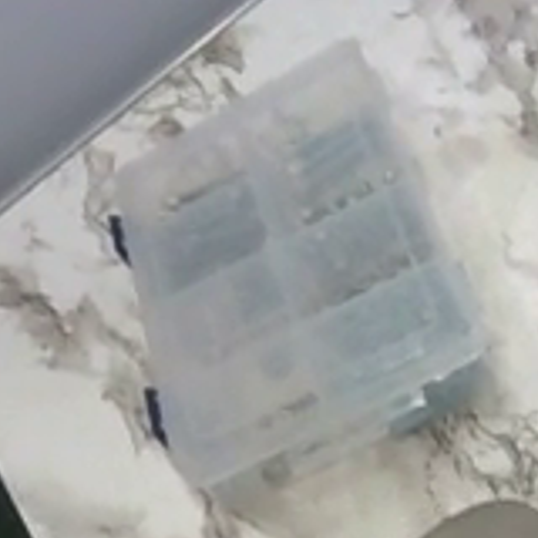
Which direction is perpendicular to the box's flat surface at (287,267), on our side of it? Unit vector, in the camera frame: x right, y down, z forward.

[-0.44, -0.58, -0.68]

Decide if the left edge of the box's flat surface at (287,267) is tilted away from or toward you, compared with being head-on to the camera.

away

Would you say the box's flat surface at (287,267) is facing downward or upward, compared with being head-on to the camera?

up

